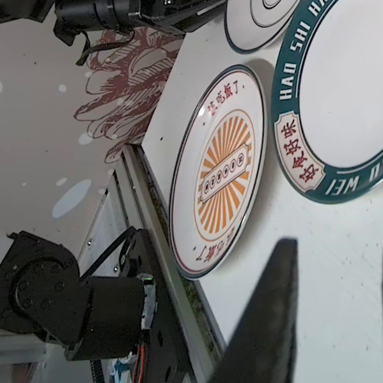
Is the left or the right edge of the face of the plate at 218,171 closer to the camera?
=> The right edge
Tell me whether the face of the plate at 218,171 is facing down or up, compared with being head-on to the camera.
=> Up
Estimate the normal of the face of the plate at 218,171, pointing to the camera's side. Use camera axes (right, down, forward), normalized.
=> [-0.90, -0.17, -0.41]
